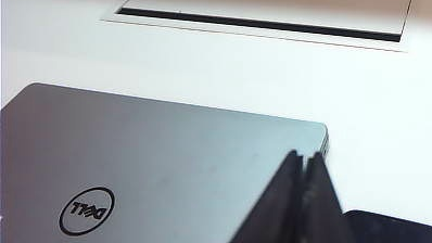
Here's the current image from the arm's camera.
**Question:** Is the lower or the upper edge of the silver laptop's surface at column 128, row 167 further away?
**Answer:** the upper edge

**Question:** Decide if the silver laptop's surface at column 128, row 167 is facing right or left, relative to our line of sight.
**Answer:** left

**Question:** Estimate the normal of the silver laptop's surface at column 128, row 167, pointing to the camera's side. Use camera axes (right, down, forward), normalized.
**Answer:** (-0.24, -0.67, -0.71)

